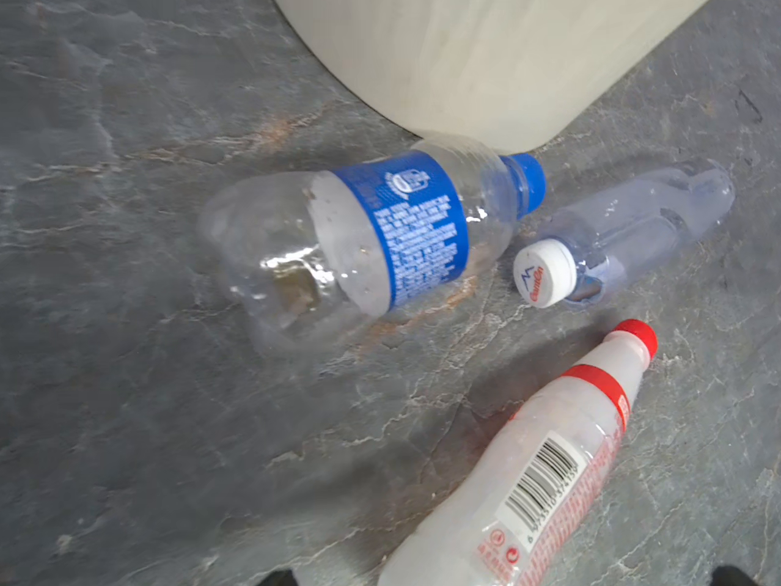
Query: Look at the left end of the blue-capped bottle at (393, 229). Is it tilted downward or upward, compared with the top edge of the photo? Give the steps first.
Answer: Ends: left (226, 289); right (544, 176)
Result: Downward.
